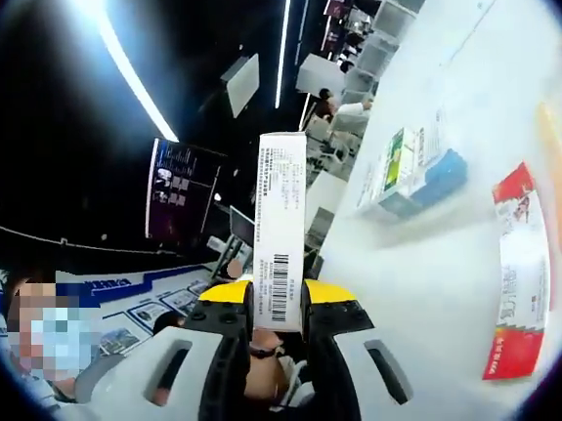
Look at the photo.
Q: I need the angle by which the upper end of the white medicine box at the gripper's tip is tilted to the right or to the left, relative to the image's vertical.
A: 2 degrees to the right.
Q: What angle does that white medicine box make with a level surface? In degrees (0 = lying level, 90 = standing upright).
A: 24 degrees.
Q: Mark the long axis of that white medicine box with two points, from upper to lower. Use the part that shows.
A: (x=283, y=131) and (x=277, y=332)
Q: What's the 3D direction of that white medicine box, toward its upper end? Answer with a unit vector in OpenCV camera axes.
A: [0.03, -0.99, 0.13]
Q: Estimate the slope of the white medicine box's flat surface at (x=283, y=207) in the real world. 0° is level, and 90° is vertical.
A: 85 degrees.
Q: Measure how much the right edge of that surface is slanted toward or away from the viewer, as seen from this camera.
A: 3 degrees toward the viewer.
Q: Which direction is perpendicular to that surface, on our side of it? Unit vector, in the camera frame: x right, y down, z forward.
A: [-0.07, -0.11, -0.99]
